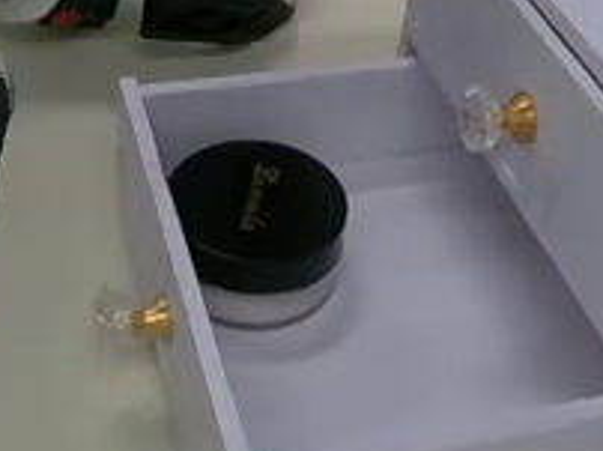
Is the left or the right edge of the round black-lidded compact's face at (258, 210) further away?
Right.
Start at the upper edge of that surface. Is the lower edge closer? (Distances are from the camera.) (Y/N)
Y
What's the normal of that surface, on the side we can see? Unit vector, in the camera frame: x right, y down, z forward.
x=0.14, y=-0.70, z=-0.70
